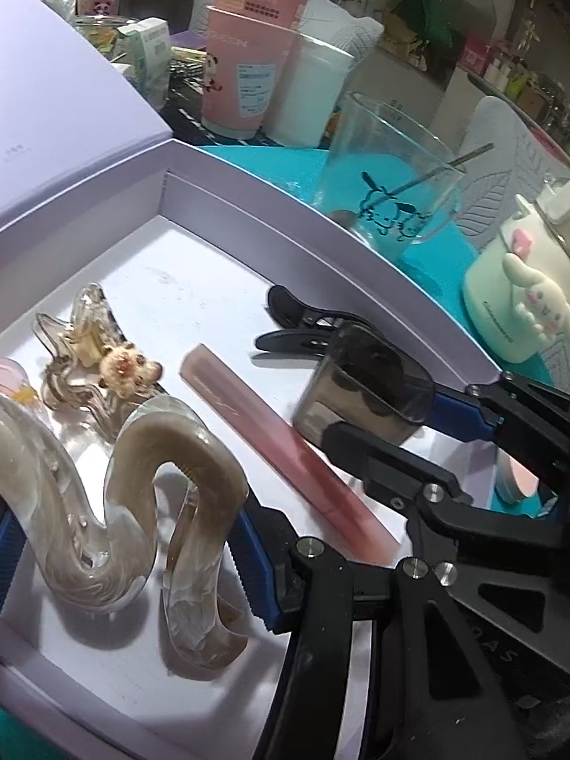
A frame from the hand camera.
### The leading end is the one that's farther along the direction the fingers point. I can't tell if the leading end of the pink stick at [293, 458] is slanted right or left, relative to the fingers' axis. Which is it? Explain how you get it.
Ends: upper [186, 355]; lower [393, 563]
Axis, lower to upper (right, down, forward): [-0.74, -0.67, 0.03]
Fingers: [-0.41, -0.28, 0.87]
Result: left

